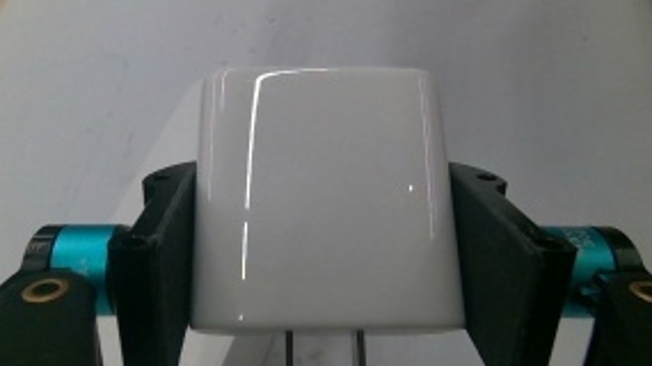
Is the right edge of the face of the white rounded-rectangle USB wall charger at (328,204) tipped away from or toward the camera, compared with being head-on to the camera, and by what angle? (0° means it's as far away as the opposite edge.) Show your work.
Normal (right, down, forward): x=0.07, y=-0.24, z=-0.97
Result: away by 4 degrees
